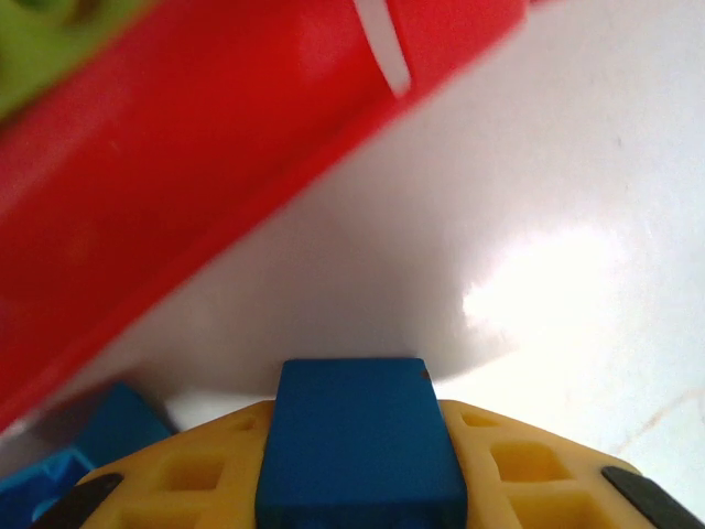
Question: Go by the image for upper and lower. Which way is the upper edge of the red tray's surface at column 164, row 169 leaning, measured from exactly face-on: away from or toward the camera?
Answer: toward

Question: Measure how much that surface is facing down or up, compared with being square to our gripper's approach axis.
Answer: down by 2°

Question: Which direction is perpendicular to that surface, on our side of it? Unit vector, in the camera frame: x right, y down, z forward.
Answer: [0.18, 0.46, -0.87]

